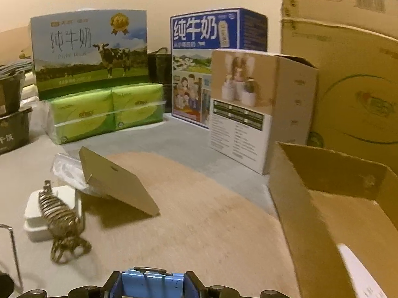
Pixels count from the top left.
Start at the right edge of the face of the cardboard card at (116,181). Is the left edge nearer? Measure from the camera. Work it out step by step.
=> Normal (right, down, forward): [0.62, -0.78, -0.09]
Result: yes
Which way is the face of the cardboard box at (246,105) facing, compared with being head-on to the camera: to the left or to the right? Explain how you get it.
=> Normal (right, down, forward): [-0.78, 0.17, -0.61]
Result: to the left
